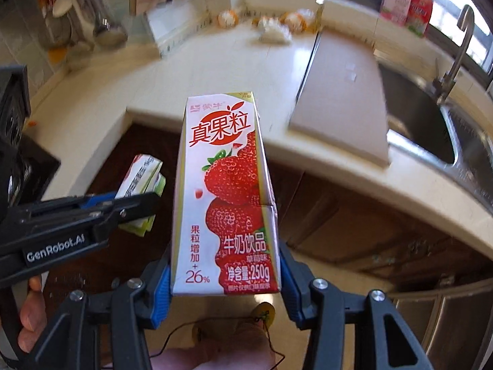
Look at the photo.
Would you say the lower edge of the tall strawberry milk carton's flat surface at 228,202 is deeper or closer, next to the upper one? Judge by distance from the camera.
Closer

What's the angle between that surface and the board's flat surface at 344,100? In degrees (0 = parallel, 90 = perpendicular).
1°

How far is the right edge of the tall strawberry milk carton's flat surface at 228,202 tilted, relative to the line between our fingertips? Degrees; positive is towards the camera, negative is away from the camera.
6

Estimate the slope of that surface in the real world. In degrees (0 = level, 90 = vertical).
2°

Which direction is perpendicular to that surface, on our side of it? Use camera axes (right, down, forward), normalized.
[-0.02, -0.46, -0.89]

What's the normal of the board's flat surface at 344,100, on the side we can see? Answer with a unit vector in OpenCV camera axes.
[-0.02, -0.45, -0.89]

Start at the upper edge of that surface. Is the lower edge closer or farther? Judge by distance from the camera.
Closer

